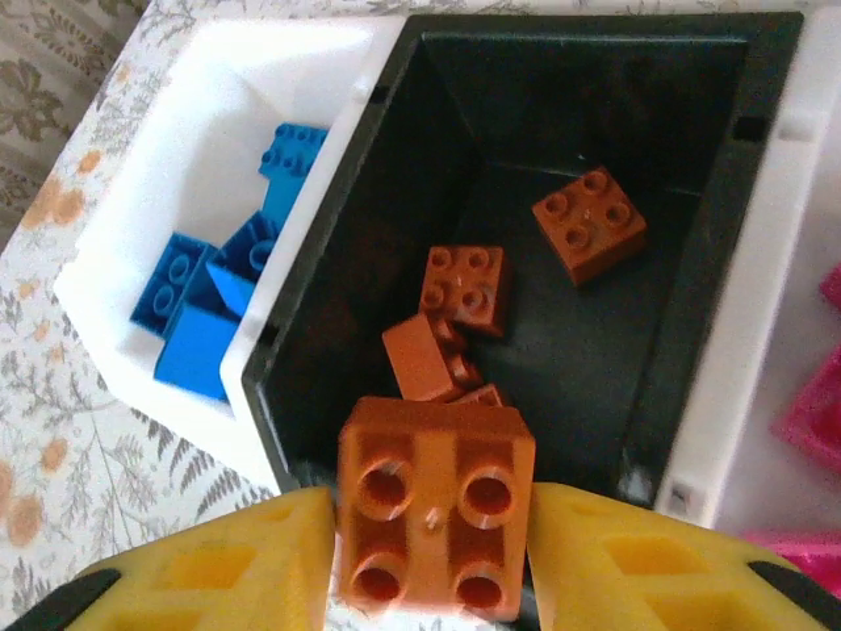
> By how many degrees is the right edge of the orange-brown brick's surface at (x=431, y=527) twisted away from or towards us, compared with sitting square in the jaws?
Towards us by 6°
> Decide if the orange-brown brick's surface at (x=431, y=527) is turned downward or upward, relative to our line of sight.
Downward
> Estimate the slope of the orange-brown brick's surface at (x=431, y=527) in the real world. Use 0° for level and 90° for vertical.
30°
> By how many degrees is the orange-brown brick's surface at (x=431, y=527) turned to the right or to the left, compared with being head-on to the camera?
To the left by 5°
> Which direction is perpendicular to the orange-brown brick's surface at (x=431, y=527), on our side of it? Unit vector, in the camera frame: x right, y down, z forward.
x=-0.10, y=0.09, z=-0.99
